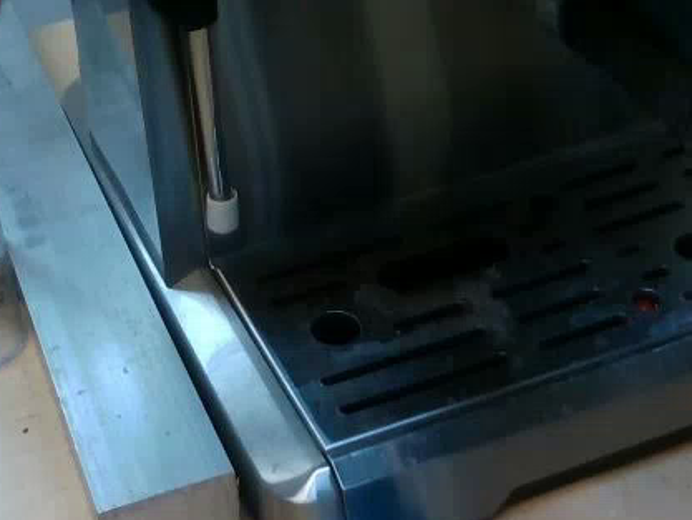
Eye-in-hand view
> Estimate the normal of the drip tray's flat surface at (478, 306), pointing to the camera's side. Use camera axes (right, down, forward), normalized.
[0.02, -0.76, -0.64]
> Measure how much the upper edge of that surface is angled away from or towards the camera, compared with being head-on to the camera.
48 deg away
